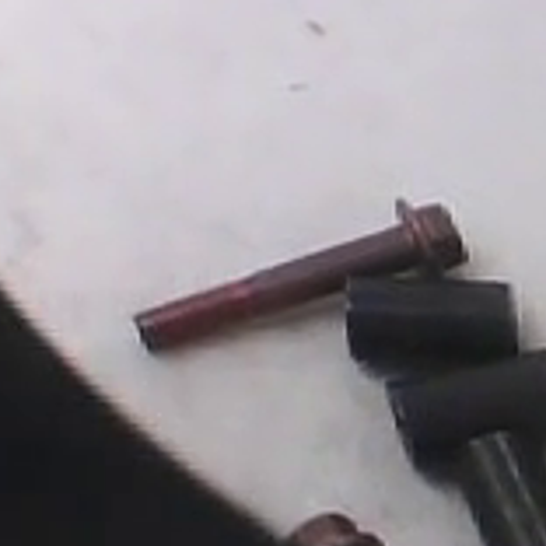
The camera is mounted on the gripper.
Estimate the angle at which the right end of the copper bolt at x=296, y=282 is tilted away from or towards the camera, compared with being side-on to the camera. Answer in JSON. {"direction": "towards", "degrees": 1}
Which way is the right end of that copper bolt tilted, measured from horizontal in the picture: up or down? up
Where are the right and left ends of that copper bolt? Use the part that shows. x=455, y=227 and x=142, y=336
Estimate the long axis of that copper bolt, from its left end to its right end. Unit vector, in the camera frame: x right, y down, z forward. (0.93, -0.37, -0.03)
